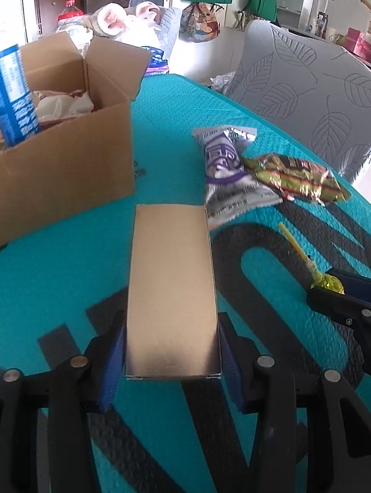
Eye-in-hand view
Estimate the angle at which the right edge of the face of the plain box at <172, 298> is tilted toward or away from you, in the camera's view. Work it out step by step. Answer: Normal (right, down, forward): (0.11, -0.54, -0.84)
Result: 4 degrees away
